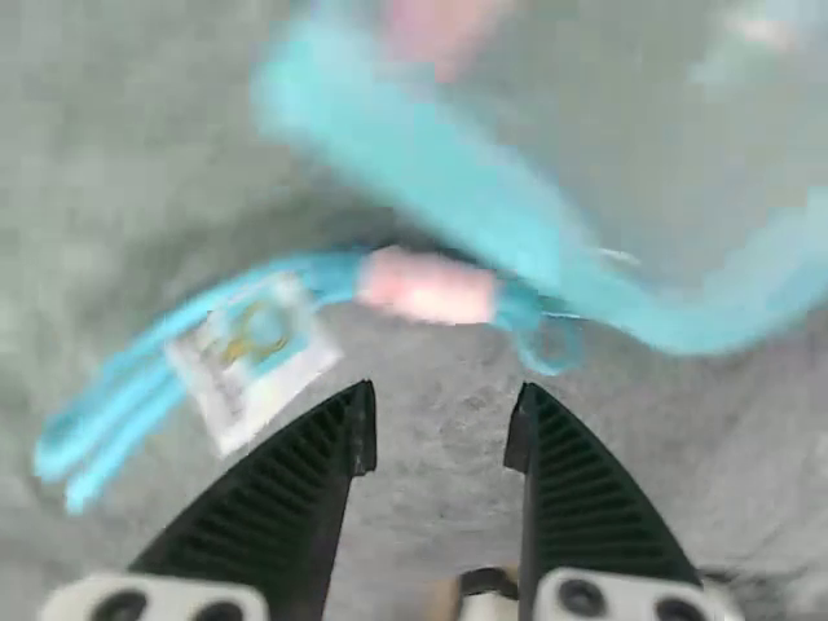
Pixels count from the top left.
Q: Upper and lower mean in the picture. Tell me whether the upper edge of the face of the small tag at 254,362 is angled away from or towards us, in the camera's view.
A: Towards
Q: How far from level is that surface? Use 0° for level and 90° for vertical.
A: 0 degrees
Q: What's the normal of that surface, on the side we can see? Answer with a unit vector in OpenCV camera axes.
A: (0.01, 0.54, -0.84)
